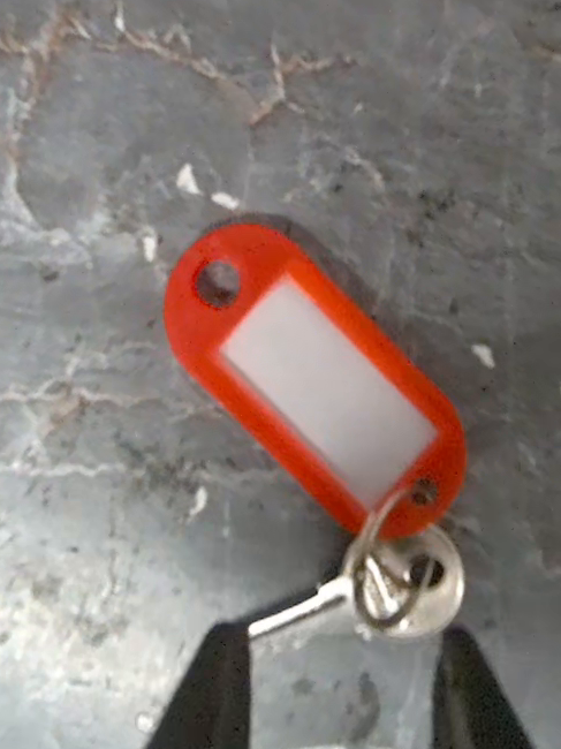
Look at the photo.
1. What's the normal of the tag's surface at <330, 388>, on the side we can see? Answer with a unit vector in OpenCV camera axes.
x=-0.06, y=0.25, z=-0.97
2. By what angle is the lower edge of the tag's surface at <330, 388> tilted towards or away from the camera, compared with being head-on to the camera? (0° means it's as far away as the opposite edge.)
16 degrees away from the camera
